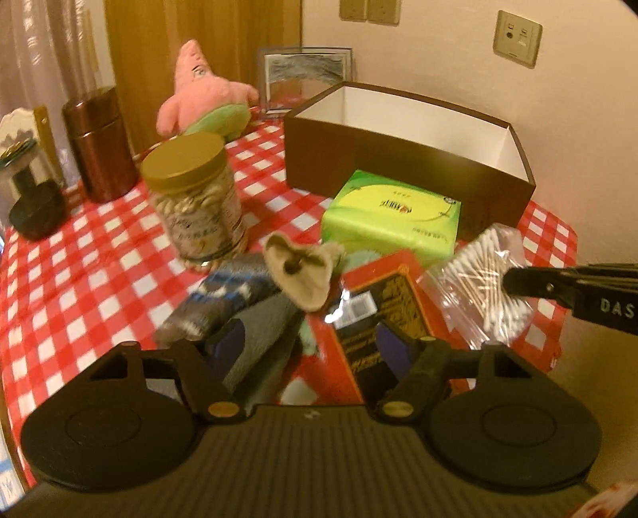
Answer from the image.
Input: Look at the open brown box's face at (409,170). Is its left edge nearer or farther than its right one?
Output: Farther
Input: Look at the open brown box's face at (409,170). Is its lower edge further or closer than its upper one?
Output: Further
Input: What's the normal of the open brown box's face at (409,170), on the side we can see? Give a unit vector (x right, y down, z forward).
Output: [-0.42, 0.68, -0.61]
